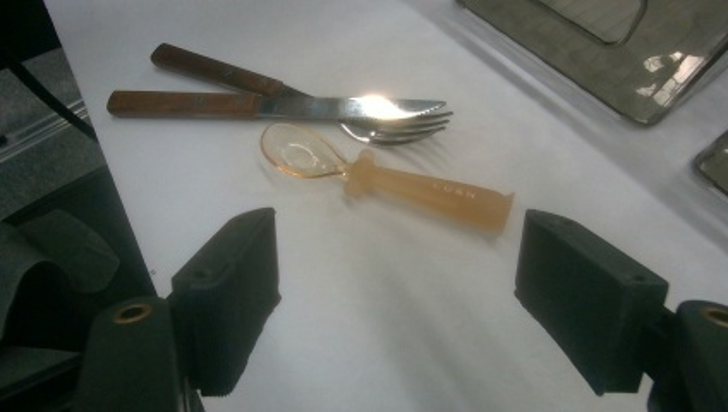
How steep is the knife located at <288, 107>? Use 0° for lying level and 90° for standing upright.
1 degree.
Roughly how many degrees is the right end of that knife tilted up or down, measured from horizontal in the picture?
Down by 2 degrees.
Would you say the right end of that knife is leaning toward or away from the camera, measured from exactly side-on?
Toward.
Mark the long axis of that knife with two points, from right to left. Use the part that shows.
<443, 112> and <106, 103>
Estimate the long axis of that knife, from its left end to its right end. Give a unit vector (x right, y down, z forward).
x=0.99, y=0.06, z=-0.12
